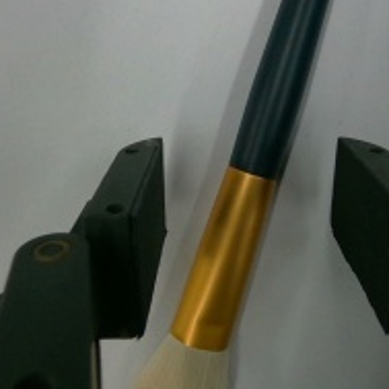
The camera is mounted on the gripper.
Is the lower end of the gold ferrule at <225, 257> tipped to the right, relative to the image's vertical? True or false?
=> false
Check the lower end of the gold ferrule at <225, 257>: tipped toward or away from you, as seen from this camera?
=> away
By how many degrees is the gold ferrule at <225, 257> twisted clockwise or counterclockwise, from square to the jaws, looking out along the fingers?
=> CW by 19 degrees
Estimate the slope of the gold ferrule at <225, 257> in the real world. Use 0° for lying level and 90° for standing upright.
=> 2 degrees
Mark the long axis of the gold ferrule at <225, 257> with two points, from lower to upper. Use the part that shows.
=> <195, 347> and <252, 173>
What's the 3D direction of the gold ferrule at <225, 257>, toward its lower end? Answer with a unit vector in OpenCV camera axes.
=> (-0.30, 0.94, 0.16)
